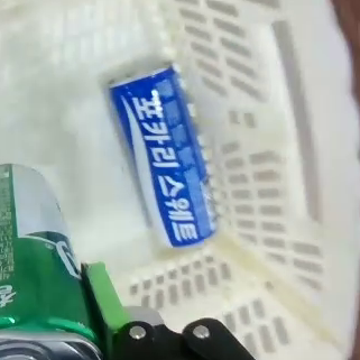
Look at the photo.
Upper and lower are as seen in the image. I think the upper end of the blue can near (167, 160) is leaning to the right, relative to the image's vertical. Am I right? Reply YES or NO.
NO
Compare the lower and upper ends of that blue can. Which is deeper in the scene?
lower
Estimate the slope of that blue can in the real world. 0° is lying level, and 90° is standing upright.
3°
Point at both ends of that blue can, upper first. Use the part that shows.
(139, 74) and (190, 248)
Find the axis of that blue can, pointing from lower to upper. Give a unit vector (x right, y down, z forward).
x=-0.26, y=-0.92, z=-0.29
